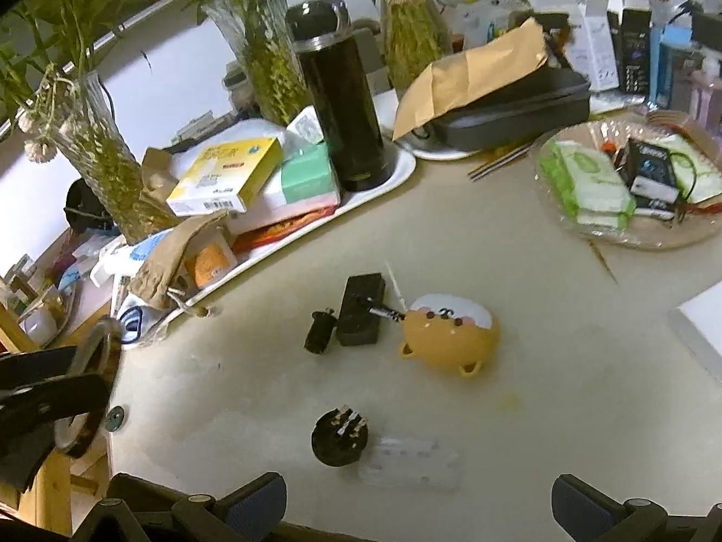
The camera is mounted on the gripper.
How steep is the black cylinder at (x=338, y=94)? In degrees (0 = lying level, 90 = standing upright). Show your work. Ends: lower (x=368, y=189); upper (x=308, y=1)
Axis, upper to lower (right, down, forward): [0.28, 0.70, 0.66]
Up: [-0.29, -0.69, -0.66]
Result: 89°.
